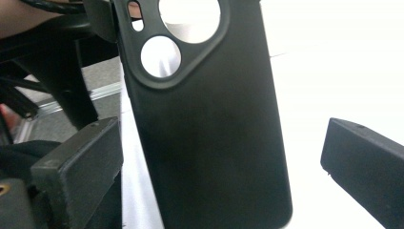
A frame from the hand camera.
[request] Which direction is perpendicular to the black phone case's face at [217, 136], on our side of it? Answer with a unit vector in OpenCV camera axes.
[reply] (0.24, 0.16, -0.96)
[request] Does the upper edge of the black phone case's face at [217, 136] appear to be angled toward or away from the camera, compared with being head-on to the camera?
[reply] Toward.
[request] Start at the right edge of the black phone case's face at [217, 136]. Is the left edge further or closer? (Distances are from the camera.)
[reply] Closer.
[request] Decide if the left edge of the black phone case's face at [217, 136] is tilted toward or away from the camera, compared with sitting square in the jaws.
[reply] Toward.
